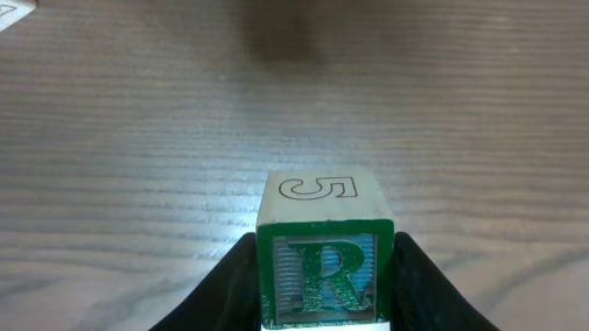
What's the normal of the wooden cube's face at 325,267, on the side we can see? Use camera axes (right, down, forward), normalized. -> [-0.03, 0.33, -0.94]
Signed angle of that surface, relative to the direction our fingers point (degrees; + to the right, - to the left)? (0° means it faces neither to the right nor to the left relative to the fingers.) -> 2
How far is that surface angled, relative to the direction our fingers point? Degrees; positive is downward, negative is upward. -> -14
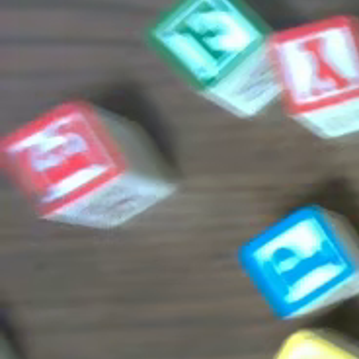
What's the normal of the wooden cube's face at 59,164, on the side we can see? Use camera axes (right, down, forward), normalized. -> [-0.51, -0.17, -0.84]
